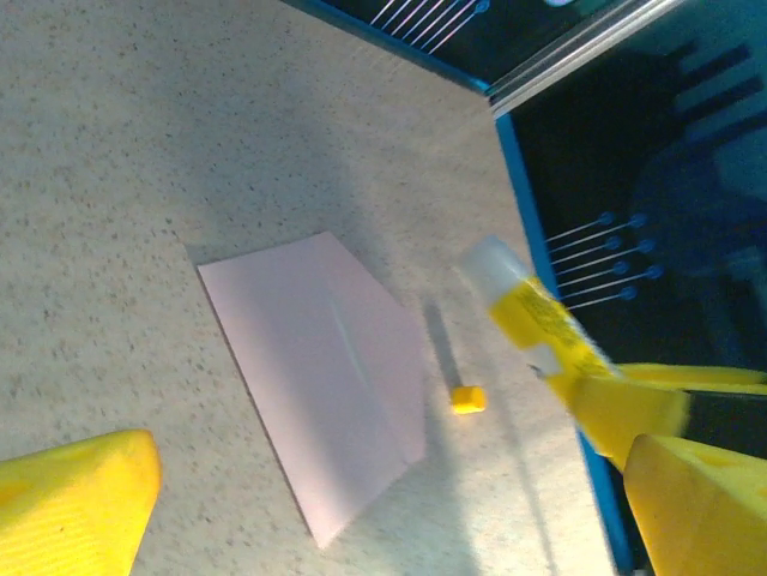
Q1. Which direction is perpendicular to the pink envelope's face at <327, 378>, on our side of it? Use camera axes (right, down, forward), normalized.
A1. x=0.66, y=-0.28, z=-0.69

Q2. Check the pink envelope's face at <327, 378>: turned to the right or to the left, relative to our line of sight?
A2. Right

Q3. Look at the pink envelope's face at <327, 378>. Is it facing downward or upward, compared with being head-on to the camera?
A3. Up

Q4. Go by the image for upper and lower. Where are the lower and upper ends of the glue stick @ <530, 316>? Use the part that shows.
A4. <591, 391> and <475, 246>

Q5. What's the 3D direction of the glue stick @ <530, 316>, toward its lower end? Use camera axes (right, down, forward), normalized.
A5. x=0.58, y=0.79, z=-0.22

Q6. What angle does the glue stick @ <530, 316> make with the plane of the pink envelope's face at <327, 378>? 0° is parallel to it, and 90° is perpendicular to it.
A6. 18 degrees

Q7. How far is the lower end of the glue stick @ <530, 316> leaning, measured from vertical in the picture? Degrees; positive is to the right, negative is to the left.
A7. 39

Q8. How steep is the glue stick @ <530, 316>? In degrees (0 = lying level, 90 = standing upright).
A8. 18 degrees

